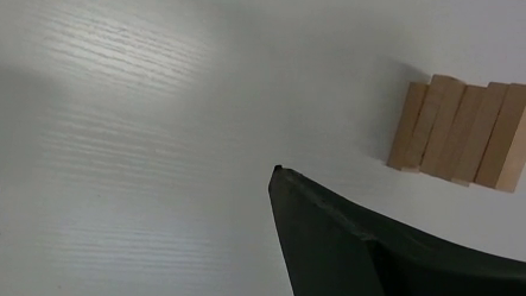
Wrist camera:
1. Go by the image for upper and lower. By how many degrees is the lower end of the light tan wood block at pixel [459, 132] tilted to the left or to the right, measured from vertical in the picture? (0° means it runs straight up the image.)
20 degrees left.
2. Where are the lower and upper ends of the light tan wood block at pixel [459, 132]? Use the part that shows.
[443, 177] and [476, 85]
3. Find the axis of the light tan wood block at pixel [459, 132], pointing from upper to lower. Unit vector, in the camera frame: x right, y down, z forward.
(-0.28, 0.95, 0.14)
